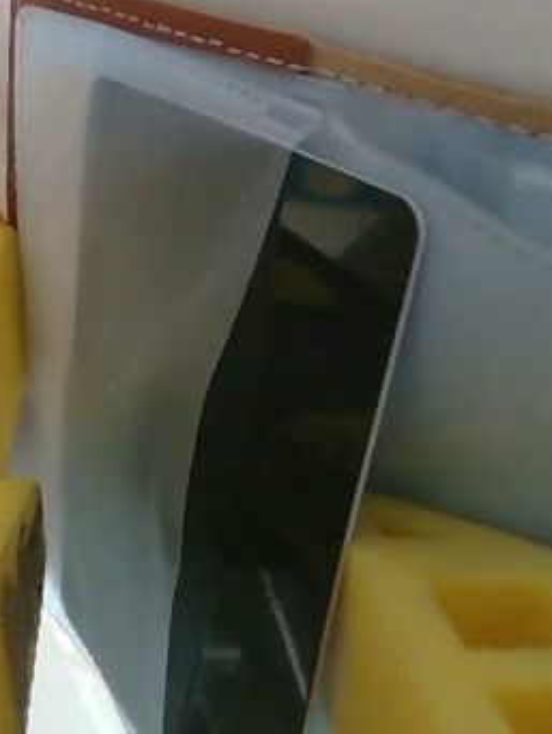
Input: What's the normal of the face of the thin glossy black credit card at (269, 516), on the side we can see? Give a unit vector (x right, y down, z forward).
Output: x=-0.75, y=0.10, z=-0.66
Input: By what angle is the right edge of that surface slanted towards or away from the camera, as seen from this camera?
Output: 50° towards the camera
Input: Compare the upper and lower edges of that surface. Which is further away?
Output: the lower edge
